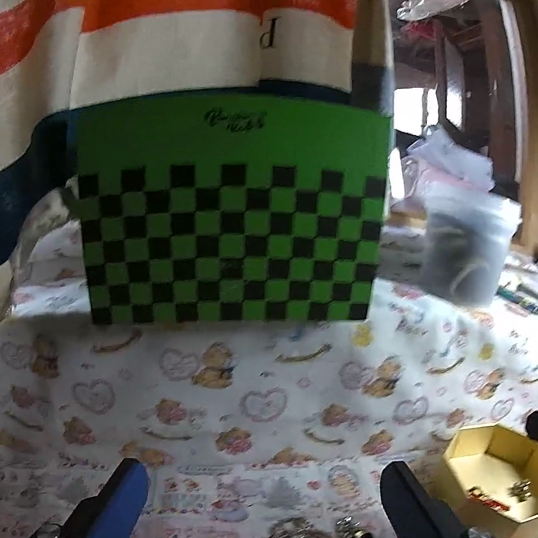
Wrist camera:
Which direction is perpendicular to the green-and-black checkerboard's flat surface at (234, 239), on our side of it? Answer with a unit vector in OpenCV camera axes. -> (0.13, 0.28, -0.95)
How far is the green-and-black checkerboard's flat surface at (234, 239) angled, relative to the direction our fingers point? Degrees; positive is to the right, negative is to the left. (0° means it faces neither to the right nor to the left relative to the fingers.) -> 6
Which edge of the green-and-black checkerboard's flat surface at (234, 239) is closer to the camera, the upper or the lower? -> Upper.
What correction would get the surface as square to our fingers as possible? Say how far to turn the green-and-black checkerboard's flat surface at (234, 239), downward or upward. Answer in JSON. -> {"turn": "up", "degrees": 18}
